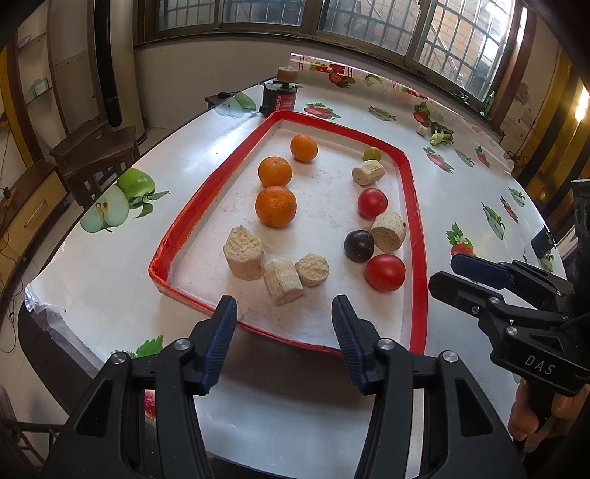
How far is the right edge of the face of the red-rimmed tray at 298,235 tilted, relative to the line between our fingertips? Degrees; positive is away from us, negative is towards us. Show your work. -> Normal (right, down, forward): (0.18, -0.58, -0.79)
Line between the fingertips: (1.00, 0.01, 0.06)
Result: 7
